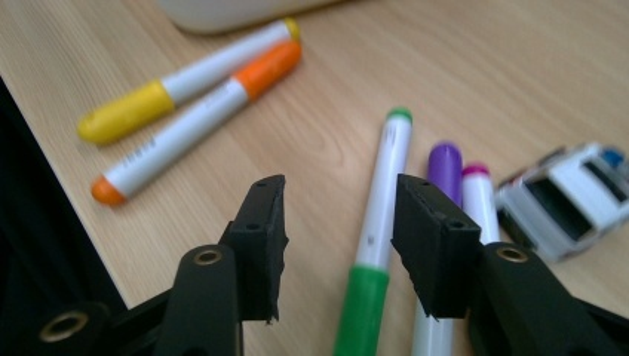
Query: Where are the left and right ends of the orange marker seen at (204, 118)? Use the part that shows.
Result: (98, 201) and (299, 44)
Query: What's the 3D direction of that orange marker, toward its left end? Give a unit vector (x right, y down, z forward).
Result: (-0.66, 0.67, -0.34)
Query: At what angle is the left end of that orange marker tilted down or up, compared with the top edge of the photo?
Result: down by 38°
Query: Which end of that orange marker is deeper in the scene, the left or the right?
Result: the right end
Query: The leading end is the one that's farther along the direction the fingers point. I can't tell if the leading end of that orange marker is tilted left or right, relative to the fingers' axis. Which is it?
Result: right
